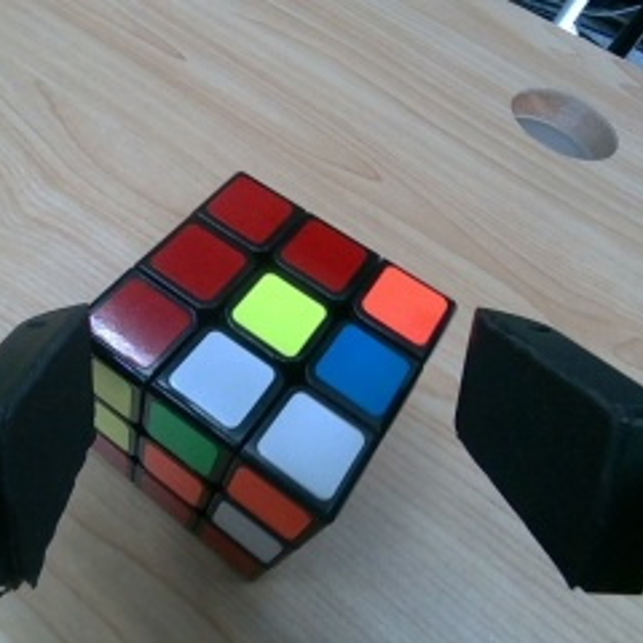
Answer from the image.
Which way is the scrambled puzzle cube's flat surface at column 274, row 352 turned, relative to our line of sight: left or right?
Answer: right
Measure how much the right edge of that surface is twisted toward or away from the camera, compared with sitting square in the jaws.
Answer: away by 5°
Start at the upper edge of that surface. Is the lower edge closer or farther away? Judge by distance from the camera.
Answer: closer
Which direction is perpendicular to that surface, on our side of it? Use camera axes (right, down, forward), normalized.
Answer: [0.23, -0.52, -0.82]
